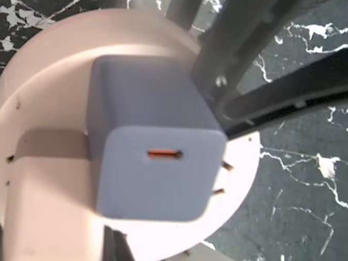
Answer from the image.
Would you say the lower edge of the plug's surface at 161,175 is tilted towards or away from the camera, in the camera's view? Away.
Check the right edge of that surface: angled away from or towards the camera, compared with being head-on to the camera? Away.
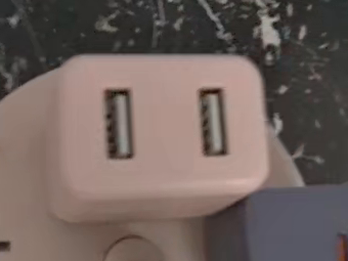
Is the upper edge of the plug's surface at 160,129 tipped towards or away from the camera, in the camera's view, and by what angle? Away by 14 degrees.
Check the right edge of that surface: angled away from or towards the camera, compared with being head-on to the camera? Away.
